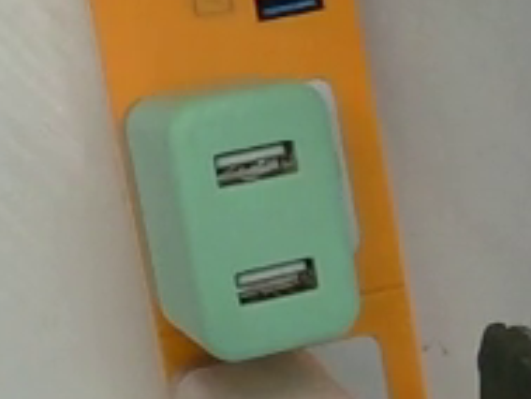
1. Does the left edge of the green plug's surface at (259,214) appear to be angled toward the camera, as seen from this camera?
Yes.
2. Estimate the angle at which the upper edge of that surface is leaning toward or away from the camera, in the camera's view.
Toward the camera by 5 degrees.
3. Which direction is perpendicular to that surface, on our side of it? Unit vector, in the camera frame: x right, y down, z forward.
x=0.23, y=0.07, z=-0.97
